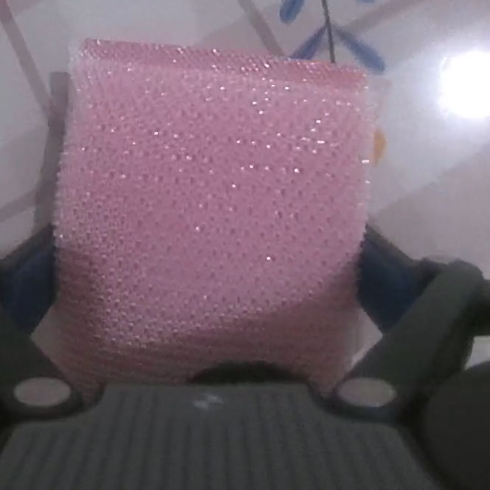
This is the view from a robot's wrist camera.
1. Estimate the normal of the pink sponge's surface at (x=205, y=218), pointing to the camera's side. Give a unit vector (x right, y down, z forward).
(-0.03, 0.13, -0.99)
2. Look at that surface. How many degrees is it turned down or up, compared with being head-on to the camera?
Down by 5°.
